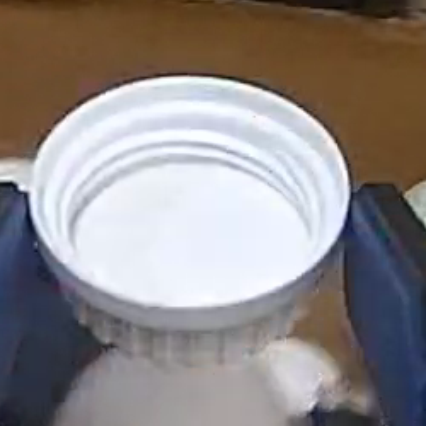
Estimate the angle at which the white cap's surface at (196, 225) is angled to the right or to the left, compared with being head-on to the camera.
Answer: 1 degree left
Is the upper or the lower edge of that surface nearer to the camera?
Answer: lower
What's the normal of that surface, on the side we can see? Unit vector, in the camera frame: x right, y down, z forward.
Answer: (0.00, -0.62, -0.79)
